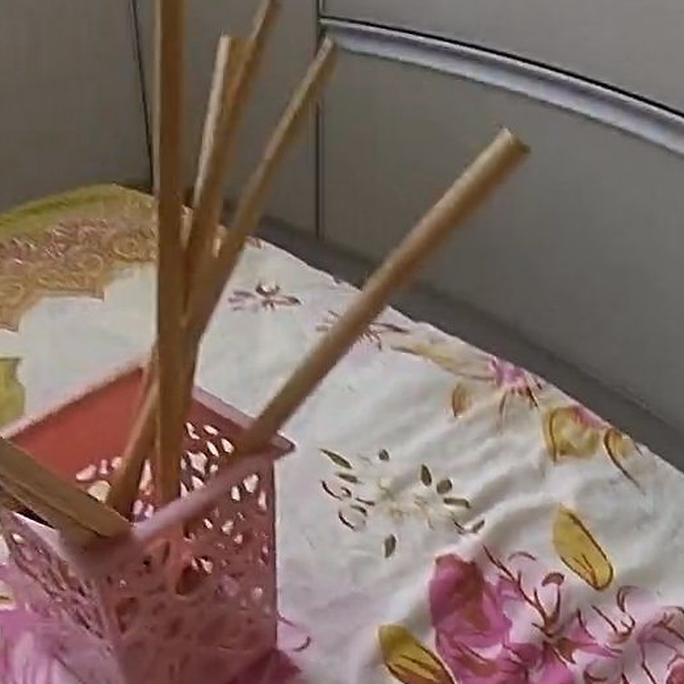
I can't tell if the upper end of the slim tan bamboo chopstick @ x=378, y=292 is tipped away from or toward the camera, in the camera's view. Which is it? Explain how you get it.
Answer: Ends: upper x=518, y=137; lower x=243, y=455
Axis, lower to upper (right, down, forward): (0.60, -0.72, -0.35)
Result: Toward.
